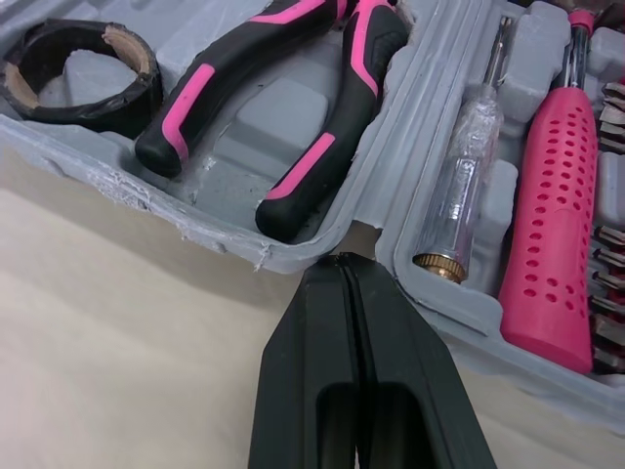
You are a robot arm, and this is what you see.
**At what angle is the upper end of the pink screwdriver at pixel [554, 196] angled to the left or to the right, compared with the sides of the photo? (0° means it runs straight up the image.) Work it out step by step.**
Ends: upper [577, 11]; lower [533, 362]
Result: Right by 7 deg.

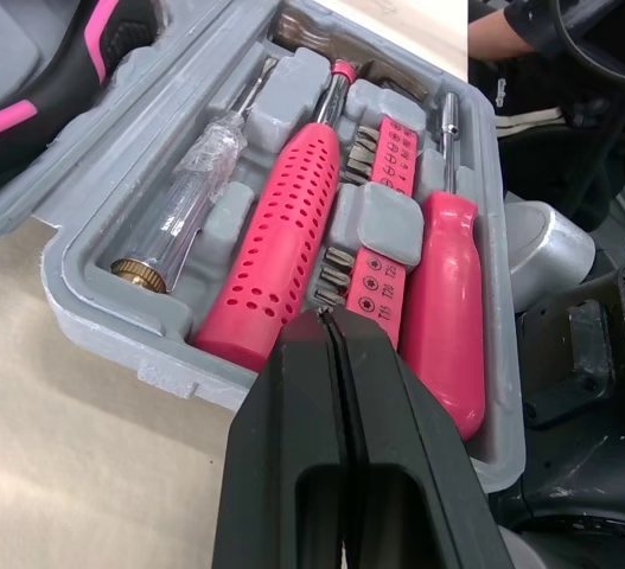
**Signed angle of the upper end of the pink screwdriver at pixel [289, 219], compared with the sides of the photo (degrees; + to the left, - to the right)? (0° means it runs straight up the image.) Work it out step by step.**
Ends: upper [346, 62]; lower [237, 363]
Result: -20

